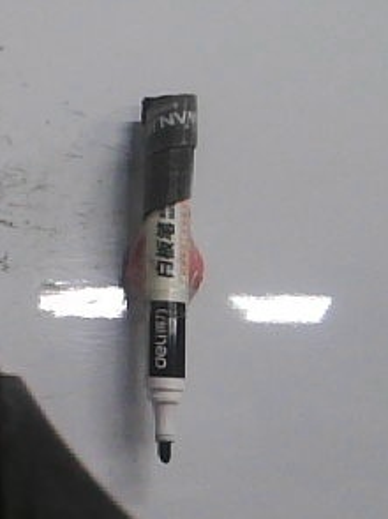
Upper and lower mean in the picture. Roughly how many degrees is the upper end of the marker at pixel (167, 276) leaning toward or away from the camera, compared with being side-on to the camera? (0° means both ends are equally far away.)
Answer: away from the camera by 6°
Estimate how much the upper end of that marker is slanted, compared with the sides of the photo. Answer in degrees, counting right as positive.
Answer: 1
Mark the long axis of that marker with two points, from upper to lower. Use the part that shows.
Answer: (169, 95) and (165, 461)
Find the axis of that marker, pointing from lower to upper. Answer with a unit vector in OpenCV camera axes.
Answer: (0.01, -0.99, 0.12)
